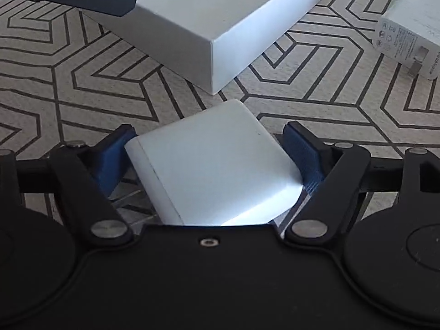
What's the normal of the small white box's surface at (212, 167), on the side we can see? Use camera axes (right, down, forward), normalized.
(0.00, -0.52, -0.85)
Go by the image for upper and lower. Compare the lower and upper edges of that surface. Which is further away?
The upper edge
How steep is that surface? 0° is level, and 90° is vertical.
1 degree
